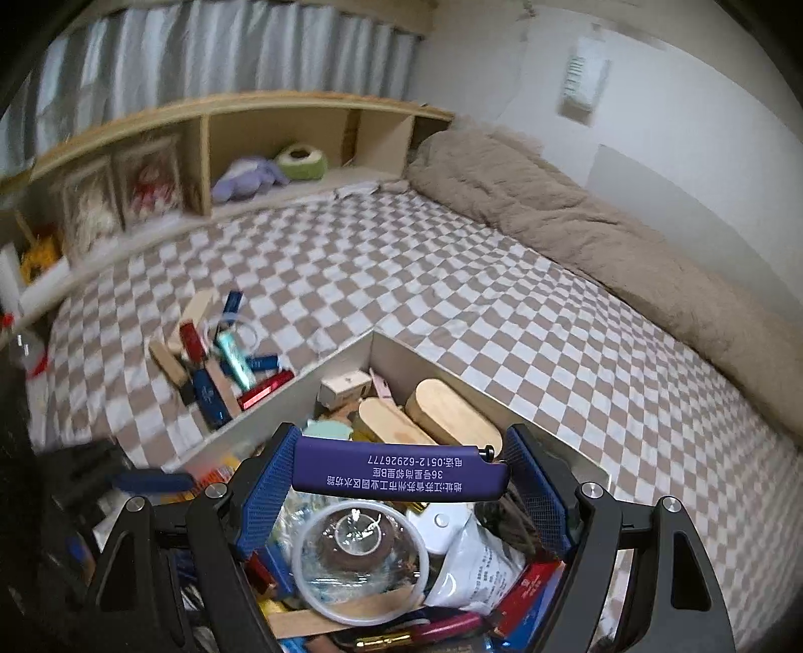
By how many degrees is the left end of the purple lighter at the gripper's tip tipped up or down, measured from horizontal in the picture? 3 deg up
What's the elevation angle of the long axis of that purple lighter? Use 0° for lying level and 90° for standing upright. 8 deg
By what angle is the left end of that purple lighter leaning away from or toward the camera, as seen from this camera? 1 deg toward
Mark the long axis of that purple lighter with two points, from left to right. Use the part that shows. (293, 463) and (509, 474)
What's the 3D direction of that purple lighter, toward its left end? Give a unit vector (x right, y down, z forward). x=-1.00, y=-0.06, z=0.00
